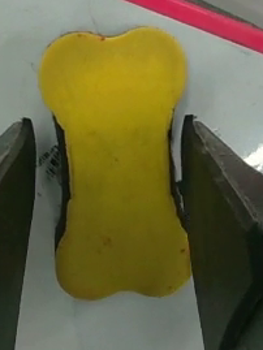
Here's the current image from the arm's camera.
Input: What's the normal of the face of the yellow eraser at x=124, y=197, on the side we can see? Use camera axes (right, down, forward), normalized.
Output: [0.09, 0.21, -0.97]
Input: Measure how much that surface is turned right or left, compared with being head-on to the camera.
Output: right by 5°
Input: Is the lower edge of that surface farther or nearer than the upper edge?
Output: farther
